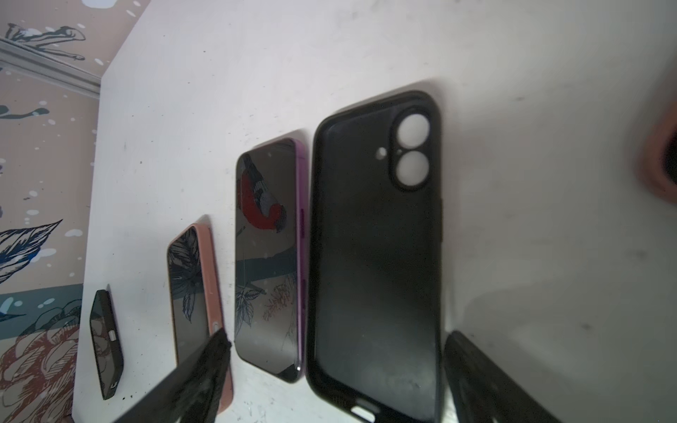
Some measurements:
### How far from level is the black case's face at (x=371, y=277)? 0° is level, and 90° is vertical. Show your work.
Normal (right, down, forward): x=-0.56, y=-0.05, z=-0.83
Up: x=-0.57, y=-0.07, z=-0.82
Result: 1°

